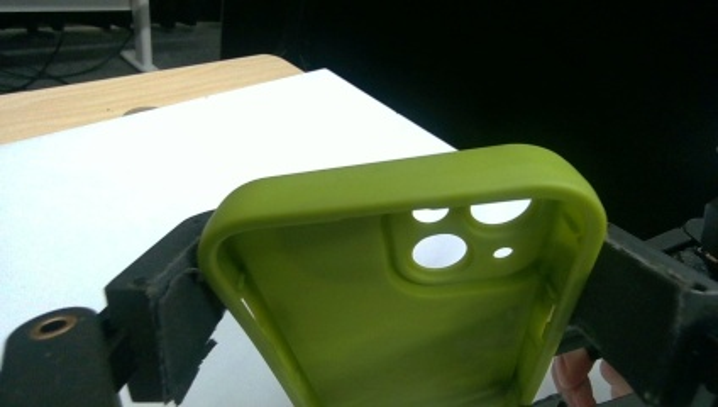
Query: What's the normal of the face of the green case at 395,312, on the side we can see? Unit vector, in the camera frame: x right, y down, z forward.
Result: [0.04, 0.52, -0.85]
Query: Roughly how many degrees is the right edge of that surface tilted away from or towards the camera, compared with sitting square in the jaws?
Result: away by 3°
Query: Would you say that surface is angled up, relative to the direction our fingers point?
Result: no
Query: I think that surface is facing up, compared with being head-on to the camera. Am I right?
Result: no
